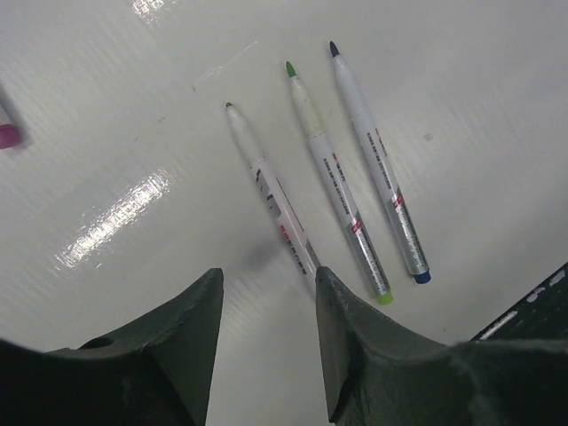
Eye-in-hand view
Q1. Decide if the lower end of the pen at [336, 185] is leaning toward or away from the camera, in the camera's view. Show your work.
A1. Ends: lower [385, 304]; upper [285, 63]
Axis, upper to lower (right, down, forward): (0.41, 0.88, 0.23)
Result: away

